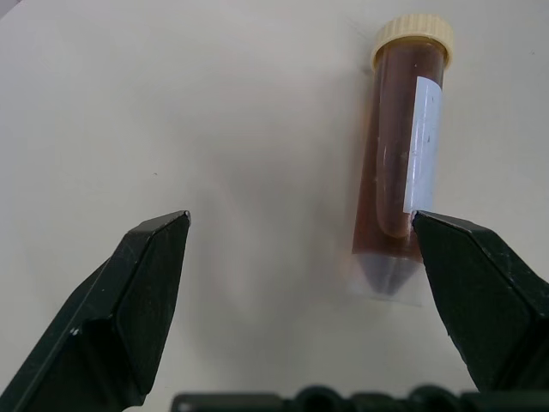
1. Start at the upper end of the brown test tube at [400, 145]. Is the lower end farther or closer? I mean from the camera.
Closer.
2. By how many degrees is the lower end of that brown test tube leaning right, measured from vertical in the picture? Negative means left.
-8
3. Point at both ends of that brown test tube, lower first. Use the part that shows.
[384, 259] and [417, 14]
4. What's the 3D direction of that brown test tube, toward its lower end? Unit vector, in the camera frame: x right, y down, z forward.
(-0.20, 0.96, -0.20)
